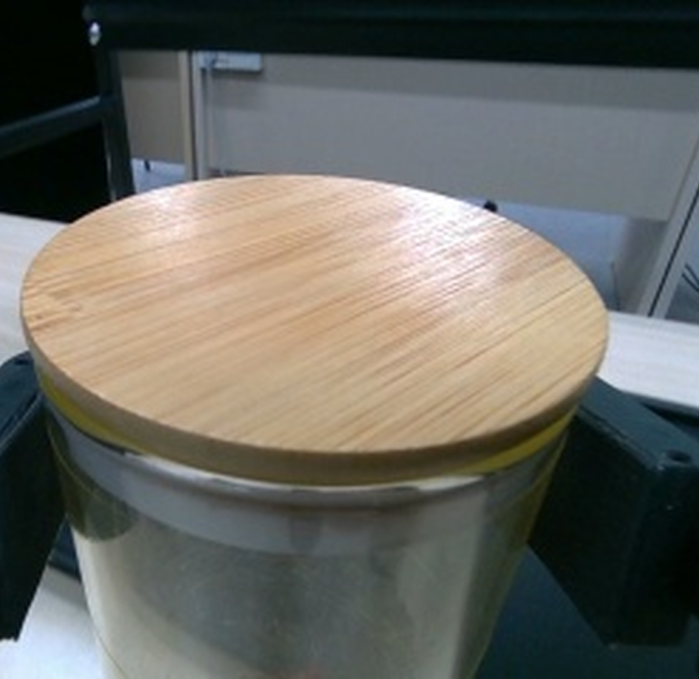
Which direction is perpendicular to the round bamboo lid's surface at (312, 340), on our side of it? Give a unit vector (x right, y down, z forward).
(0.12, -0.82, -0.57)
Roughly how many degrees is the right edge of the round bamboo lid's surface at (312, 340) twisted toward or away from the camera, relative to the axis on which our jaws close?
0°
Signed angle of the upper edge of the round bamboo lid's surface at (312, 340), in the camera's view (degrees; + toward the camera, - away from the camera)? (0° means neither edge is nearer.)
-55
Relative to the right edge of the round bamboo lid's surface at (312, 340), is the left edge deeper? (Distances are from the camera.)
no
